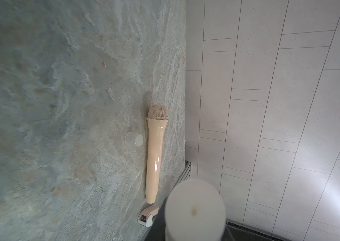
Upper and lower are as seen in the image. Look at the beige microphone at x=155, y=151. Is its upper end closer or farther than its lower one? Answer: closer
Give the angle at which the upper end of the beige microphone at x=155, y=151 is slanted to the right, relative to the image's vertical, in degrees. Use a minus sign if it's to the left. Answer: 5
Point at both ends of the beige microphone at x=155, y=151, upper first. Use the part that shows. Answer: x=159, y=104 and x=150, y=203
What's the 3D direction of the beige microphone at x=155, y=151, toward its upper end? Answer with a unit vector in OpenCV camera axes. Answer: (0.12, -0.97, -0.19)
